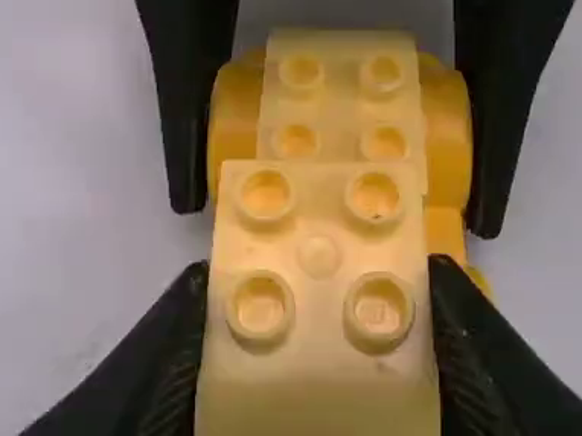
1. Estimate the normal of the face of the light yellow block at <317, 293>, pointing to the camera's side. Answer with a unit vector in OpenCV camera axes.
x=-0.02, y=-0.36, z=-0.93
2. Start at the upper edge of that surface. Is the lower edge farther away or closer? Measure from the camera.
Closer.
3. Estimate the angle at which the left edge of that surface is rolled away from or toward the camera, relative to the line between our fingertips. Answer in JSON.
{"direction": "toward", "degrees": 1}
